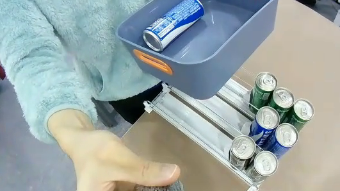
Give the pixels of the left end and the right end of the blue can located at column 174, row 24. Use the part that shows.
column 147, row 44 and column 202, row 5
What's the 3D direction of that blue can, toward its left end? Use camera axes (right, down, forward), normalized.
x=-0.71, y=0.64, z=-0.30
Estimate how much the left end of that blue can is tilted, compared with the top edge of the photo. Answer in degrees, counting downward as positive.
35
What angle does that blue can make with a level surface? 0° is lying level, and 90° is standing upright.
4°
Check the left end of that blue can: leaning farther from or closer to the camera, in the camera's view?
closer
